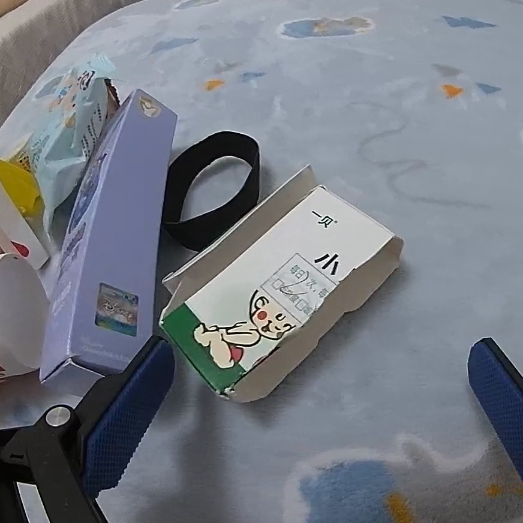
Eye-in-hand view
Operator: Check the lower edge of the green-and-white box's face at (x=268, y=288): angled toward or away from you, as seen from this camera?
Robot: toward
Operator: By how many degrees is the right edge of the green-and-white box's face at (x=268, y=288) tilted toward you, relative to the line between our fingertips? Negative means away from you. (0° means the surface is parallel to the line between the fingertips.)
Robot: 5
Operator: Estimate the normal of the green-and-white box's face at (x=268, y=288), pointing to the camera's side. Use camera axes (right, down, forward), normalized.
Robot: x=-0.23, y=-0.49, z=-0.84
